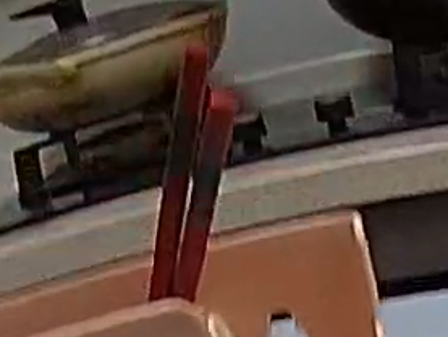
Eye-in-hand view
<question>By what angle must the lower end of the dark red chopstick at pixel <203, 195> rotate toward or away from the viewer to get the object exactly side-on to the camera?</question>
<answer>Turn it 33 degrees toward the viewer.</answer>
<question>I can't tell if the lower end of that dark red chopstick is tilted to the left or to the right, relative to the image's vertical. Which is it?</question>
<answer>To the left.</answer>
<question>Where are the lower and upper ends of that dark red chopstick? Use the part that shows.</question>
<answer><183, 299> and <224, 91></answer>
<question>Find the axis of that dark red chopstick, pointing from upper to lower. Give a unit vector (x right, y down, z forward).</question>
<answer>x=-0.16, y=0.84, z=0.52</answer>
